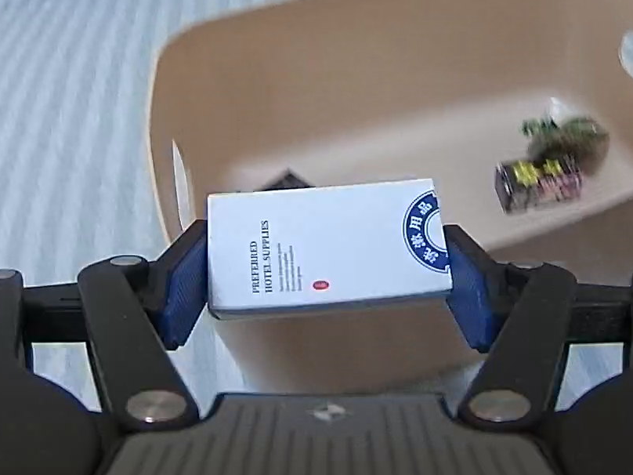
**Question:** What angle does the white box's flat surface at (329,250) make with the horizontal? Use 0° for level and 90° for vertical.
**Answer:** 20°

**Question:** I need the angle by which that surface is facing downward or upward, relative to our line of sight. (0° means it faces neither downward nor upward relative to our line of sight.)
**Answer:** 17° upward

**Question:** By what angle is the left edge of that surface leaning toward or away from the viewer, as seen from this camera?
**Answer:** 1° toward the viewer

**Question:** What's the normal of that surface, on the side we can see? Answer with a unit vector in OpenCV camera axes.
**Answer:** [0.00, -0.32, -0.95]

